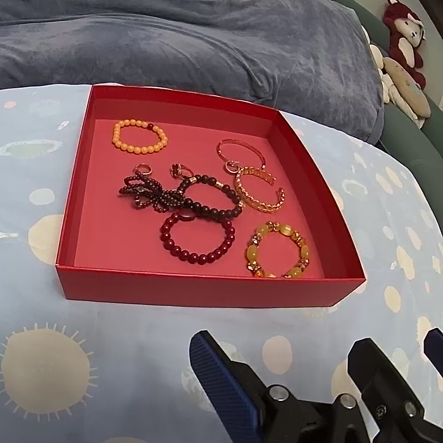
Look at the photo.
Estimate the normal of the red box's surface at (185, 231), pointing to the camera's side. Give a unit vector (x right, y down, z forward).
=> [0.32, -0.62, -0.72]
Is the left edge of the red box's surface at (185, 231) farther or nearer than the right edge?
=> Nearer
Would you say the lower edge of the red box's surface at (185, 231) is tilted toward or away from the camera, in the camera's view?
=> Toward
